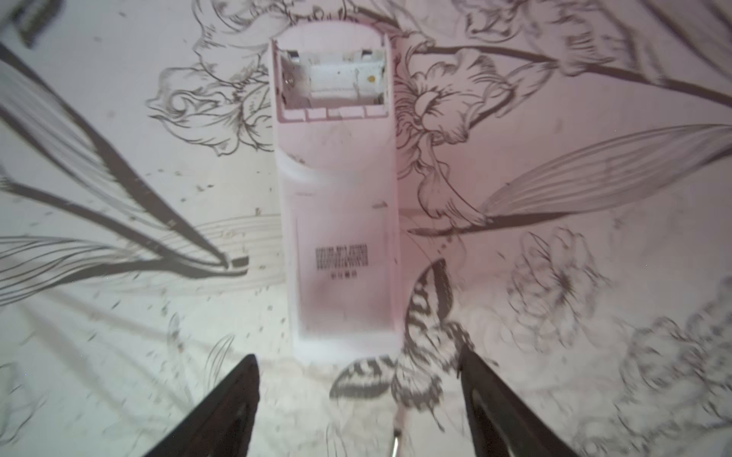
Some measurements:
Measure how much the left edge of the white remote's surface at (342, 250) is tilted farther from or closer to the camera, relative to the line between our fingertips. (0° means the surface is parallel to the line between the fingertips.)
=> 0 degrees
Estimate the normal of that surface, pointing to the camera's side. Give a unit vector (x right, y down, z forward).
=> (0.04, 0.08, -1.00)
